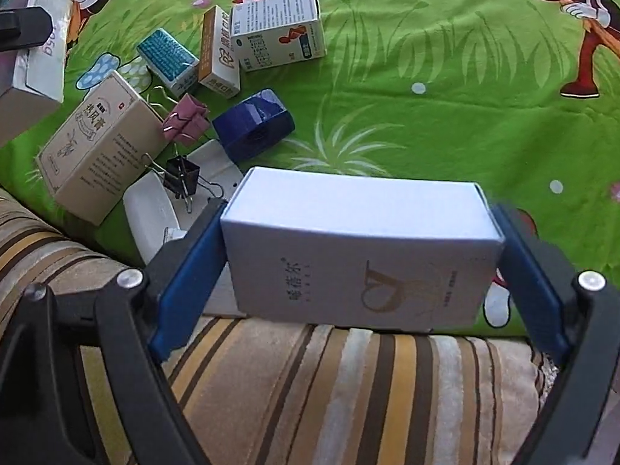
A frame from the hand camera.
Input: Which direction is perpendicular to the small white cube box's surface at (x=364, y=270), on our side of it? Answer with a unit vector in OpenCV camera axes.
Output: x=-0.15, y=0.56, z=-0.82
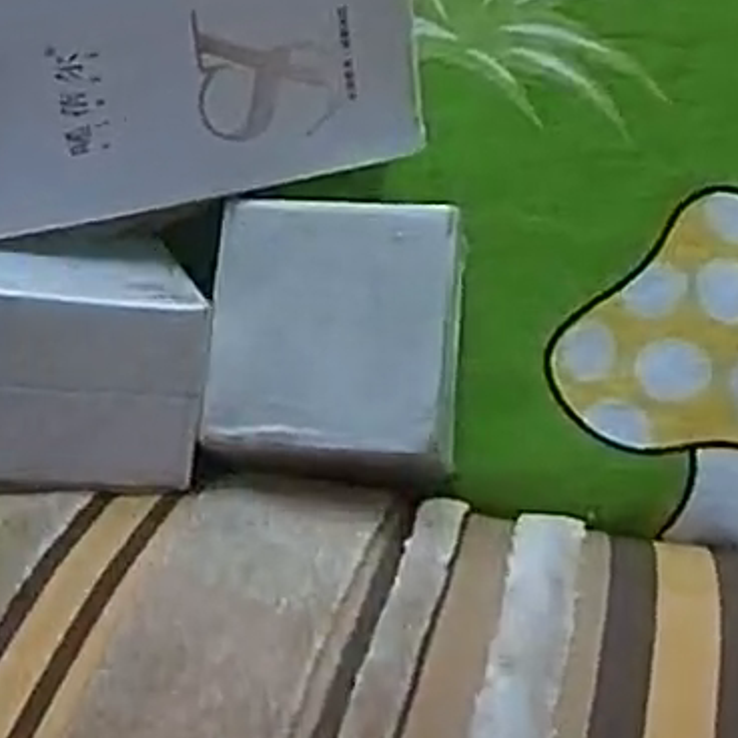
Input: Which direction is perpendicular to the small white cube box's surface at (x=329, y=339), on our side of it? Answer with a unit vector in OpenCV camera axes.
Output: x=-0.11, y=-0.21, z=-0.97
